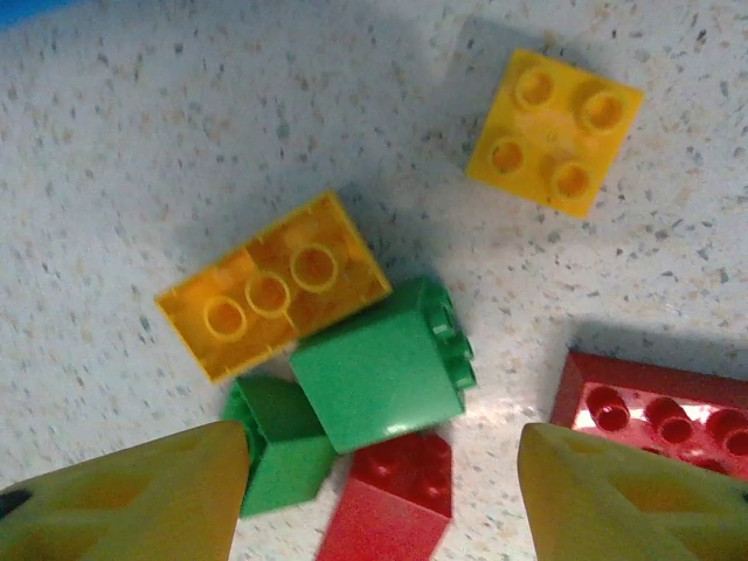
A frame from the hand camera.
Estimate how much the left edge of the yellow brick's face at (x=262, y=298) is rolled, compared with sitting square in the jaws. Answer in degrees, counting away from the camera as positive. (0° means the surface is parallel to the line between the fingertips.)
6

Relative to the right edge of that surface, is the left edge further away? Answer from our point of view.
yep

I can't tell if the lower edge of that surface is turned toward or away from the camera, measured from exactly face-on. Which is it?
away from the camera

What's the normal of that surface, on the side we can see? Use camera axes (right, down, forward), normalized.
x=-0.13, y=0.32, z=-0.94

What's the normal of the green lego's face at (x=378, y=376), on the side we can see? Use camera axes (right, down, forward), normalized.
x=-0.17, y=0.27, z=-0.95

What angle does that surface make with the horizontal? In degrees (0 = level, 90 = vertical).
1 degree

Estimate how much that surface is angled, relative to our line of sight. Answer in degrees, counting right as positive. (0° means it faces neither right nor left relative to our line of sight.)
-11

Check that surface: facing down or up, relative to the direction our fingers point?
up

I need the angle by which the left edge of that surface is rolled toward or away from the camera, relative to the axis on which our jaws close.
9 degrees away from the camera

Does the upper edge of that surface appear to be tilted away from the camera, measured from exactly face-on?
nope

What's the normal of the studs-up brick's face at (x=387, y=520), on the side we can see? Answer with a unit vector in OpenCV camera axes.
x=-0.17, y=0.30, z=-0.94

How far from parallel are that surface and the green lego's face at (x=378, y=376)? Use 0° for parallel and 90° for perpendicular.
2 degrees

